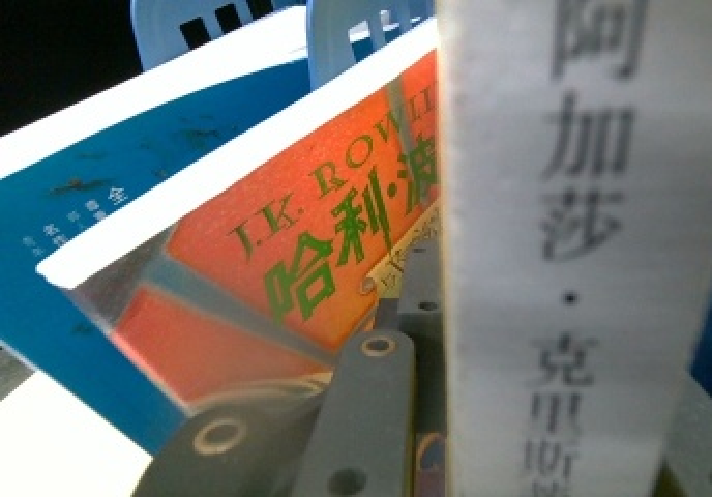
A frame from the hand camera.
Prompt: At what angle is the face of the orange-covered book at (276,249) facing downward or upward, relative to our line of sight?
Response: 20° down

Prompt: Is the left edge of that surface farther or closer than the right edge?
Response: Closer

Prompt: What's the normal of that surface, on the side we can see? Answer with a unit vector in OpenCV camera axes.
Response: (0.67, 0.29, -0.68)

